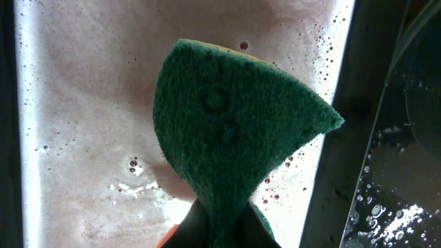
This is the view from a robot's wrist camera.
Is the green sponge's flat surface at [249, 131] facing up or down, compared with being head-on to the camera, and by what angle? down by 3°
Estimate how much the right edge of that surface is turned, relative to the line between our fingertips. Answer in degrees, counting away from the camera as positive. 6
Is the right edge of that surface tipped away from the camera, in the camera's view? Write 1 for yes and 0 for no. 1
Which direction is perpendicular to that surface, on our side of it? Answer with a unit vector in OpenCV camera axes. [0.10, 0.03, -0.99]
